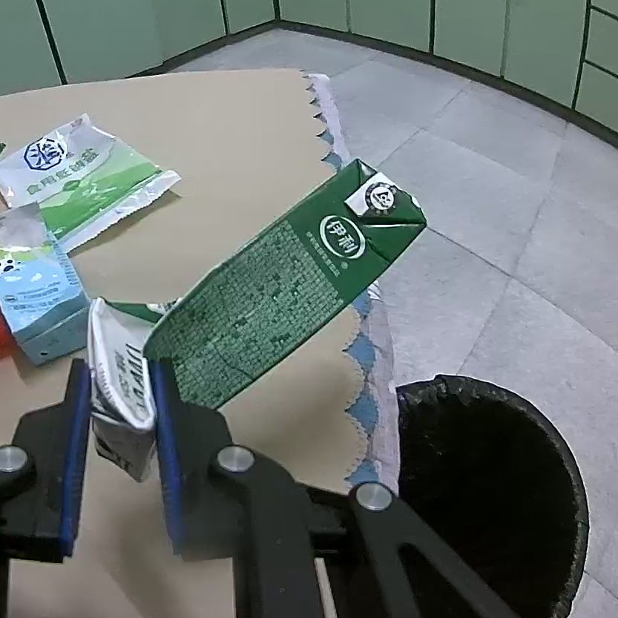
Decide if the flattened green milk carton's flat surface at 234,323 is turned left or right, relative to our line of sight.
right

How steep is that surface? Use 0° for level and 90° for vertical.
35 deg

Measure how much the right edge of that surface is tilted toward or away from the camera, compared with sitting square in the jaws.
2 deg toward the camera

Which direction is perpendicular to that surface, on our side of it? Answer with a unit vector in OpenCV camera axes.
x=0.37, y=-0.14, z=-0.92

